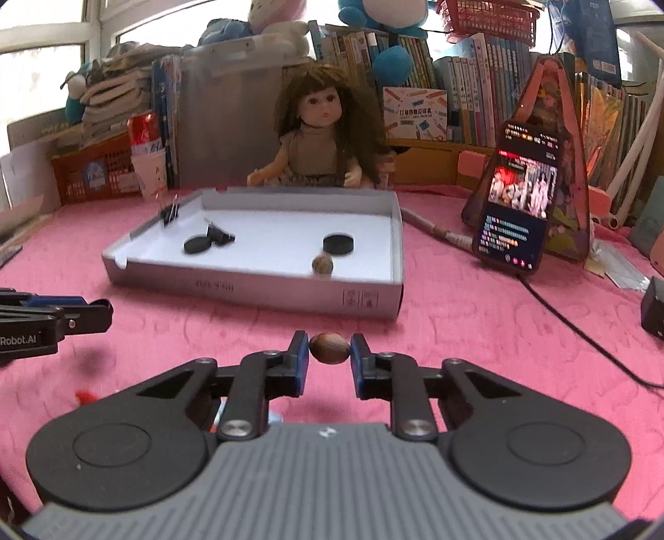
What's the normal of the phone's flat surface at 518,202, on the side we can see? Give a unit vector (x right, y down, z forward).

[-0.46, -0.04, -0.89]

